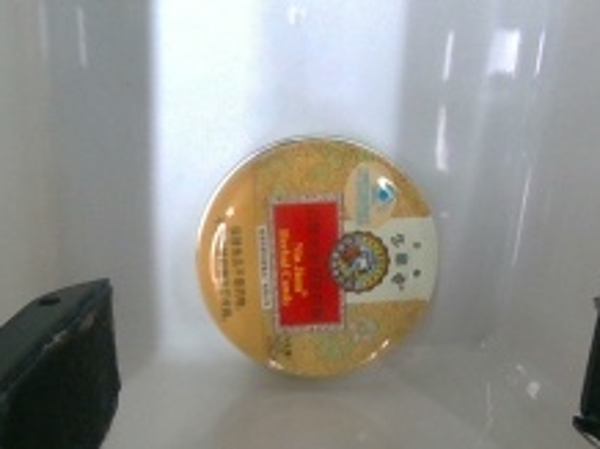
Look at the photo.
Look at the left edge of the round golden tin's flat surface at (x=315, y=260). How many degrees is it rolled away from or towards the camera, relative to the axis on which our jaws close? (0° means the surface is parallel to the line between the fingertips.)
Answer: towards by 2 degrees
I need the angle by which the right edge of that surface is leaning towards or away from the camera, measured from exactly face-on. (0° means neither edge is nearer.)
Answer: away by 4 degrees
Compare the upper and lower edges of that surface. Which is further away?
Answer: lower
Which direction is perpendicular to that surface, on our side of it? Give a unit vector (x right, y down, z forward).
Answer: (0.05, 0.13, -0.99)
